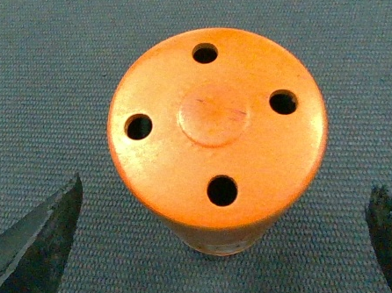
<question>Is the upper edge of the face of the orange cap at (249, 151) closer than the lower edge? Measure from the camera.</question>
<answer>No.</answer>
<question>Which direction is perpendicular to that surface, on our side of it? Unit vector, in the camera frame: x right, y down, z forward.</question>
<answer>(-0.04, -0.31, -0.95)</answer>
